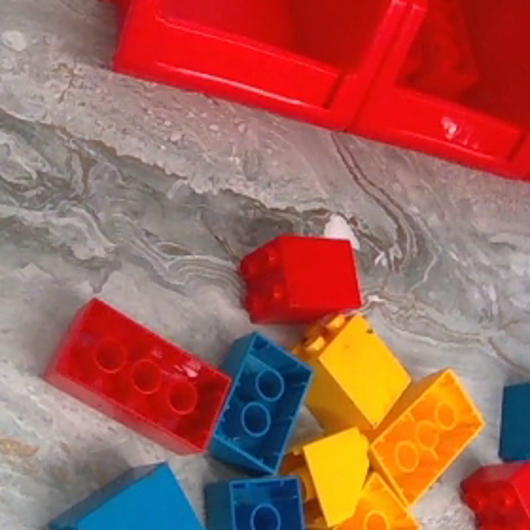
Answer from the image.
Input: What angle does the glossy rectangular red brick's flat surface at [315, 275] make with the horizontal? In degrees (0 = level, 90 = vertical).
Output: 1 degree
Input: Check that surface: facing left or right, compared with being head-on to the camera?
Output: right
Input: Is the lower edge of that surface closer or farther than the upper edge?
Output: closer
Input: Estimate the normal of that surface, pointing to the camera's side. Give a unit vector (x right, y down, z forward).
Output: [0.51, -0.30, -0.81]
